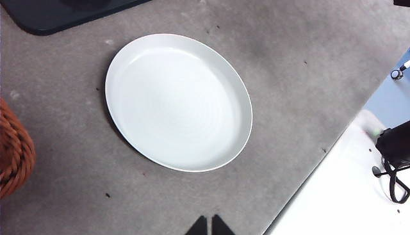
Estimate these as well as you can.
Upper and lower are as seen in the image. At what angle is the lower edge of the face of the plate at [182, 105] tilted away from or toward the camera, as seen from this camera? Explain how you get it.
Normal (right, down, forward): (0.40, -0.42, -0.81)
Result: Toward by 29°.

